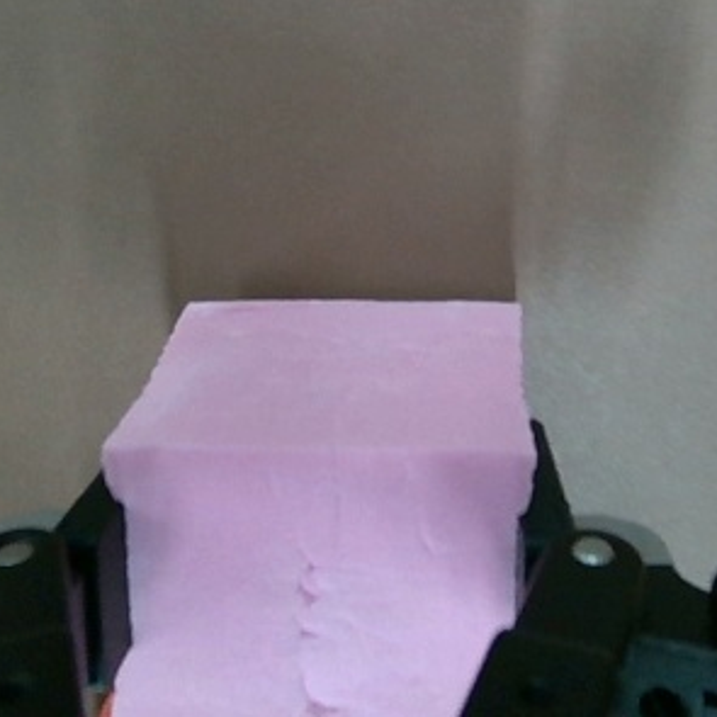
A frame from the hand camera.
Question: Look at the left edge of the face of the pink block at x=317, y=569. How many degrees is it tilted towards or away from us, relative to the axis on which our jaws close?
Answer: away from us by 1°

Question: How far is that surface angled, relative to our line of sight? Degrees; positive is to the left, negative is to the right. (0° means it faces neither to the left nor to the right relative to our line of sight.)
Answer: 6

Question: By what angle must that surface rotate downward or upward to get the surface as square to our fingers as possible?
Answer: turn it upward by 5°

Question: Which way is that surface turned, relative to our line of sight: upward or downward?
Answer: downward

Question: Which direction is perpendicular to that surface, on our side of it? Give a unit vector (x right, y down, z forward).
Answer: (-0.05, 0.38, -0.92)

